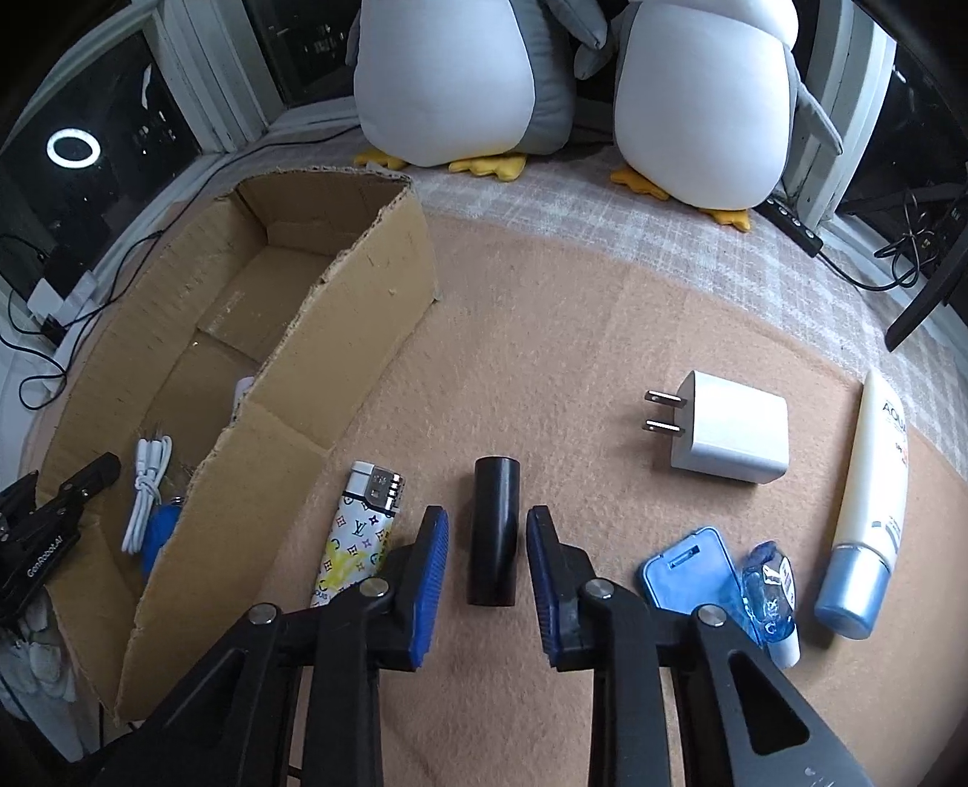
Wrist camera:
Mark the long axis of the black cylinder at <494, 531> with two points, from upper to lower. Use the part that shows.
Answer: <495, 456> and <493, 606>
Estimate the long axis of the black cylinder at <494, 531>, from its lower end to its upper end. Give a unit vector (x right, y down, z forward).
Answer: (0.02, -0.92, 0.38)
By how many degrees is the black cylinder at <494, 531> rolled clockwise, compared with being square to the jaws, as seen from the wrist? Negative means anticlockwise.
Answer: 1
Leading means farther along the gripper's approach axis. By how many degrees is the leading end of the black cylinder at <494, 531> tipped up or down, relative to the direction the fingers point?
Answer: 57° up
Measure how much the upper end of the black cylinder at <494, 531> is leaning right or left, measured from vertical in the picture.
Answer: 1° right
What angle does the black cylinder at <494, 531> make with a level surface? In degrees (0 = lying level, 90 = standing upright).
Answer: 5°
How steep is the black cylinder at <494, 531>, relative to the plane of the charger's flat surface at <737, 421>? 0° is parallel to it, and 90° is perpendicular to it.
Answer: 3°
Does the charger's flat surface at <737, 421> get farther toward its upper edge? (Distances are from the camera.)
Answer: Yes
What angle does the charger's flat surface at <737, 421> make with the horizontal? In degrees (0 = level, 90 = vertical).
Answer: 1°
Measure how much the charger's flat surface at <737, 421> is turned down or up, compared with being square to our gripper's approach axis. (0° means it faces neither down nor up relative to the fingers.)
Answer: 37° up
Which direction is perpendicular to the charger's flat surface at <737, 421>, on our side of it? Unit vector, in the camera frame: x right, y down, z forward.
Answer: (-0.09, -0.43, -0.90)
